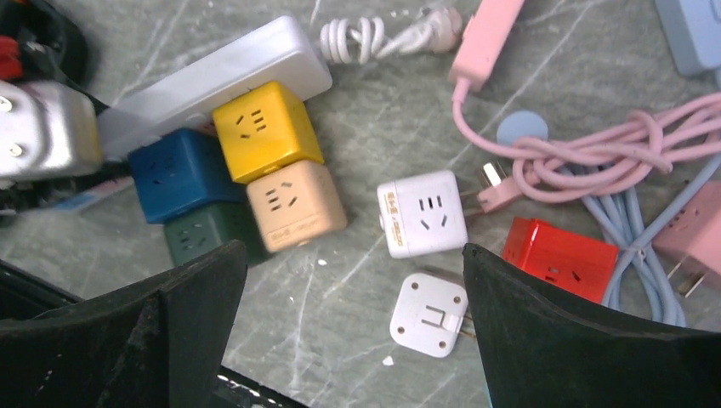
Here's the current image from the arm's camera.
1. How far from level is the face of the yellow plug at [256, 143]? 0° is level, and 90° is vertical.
3 degrees.
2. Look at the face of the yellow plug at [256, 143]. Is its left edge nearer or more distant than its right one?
More distant.
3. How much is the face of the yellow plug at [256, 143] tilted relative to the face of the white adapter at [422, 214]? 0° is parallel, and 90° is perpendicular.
2 degrees.
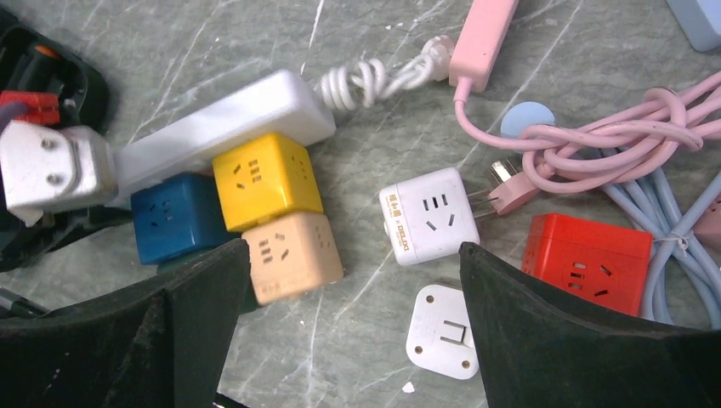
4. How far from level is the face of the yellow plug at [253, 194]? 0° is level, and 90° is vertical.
2 degrees.
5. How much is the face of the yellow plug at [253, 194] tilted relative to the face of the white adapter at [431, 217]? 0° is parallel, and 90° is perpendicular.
3 degrees.
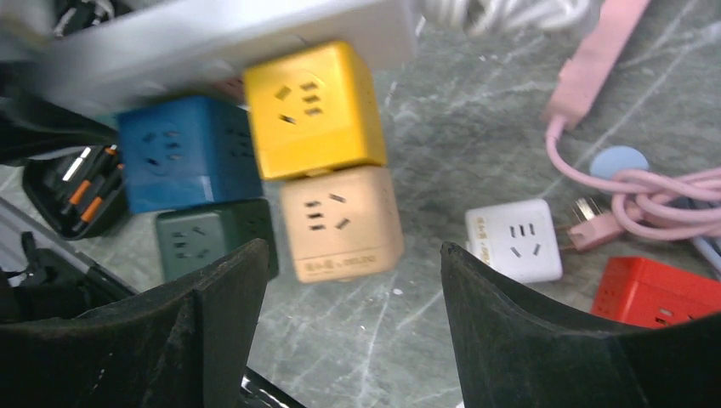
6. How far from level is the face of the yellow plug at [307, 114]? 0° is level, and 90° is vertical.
11 degrees.
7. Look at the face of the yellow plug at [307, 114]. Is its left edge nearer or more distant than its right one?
More distant.
